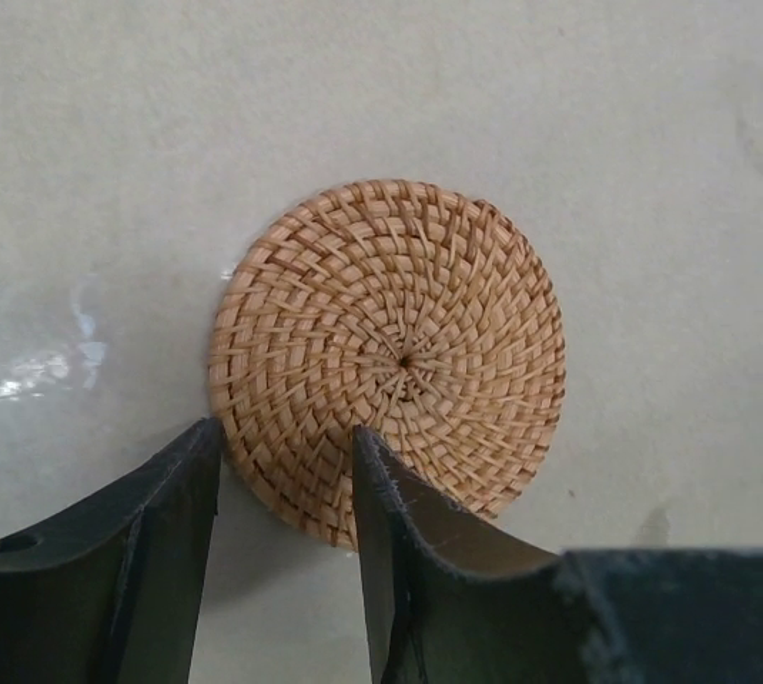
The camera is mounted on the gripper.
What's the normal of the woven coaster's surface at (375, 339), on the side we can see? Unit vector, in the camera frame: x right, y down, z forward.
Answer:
(0.33, 0.05, -0.94)
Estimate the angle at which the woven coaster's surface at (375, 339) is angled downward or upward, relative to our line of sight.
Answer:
Down by 3°
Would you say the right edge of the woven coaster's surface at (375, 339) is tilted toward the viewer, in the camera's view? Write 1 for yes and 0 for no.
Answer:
0
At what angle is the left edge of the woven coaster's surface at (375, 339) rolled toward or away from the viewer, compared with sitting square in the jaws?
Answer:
Toward by 12°
